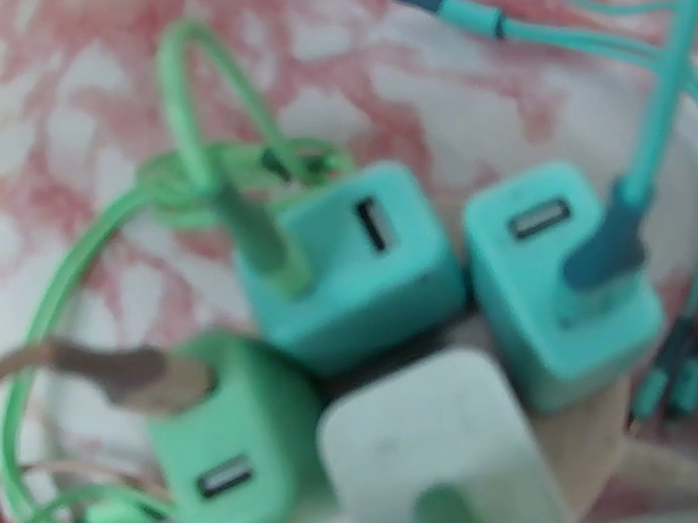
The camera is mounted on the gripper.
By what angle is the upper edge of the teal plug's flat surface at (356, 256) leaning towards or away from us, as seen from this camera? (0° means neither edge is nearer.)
away from us by 21°

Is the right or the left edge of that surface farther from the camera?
the left edge

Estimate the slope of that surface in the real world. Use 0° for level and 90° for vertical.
1°

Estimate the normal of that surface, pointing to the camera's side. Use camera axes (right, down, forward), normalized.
(-0.22, -0.34, -0.91)

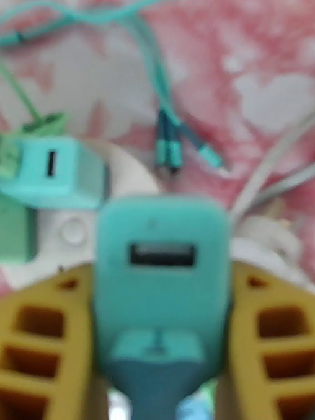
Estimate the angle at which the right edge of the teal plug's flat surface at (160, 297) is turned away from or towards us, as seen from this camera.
towards us by 3°

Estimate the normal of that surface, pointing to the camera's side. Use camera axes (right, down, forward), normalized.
(-0.07, 0.03, -1.00)

